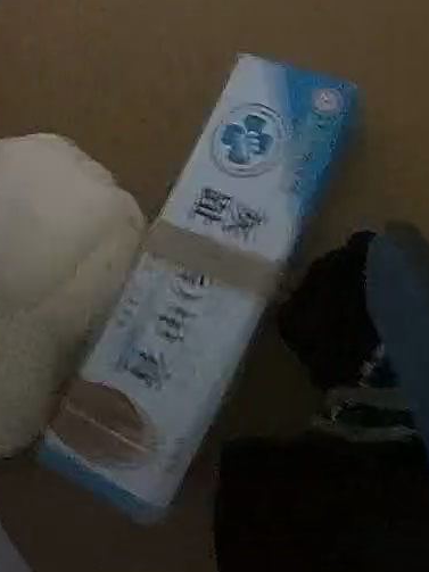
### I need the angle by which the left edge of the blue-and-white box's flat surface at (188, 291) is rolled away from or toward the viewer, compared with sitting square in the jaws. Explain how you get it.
Normal (right, down, forward): (-0.28, -0.13, -0.95)
Line between the fingertips: (1.00, -0.01, 0.08)
Result: 21 degrees away.

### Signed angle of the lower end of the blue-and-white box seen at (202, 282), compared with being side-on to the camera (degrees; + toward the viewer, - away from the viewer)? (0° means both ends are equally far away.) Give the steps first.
Ends: lower (91, 495); upper (304, 63)
Axis, upper to lower (right, down, forward): (-0.43, 0.90, 0.00)
Result: 0

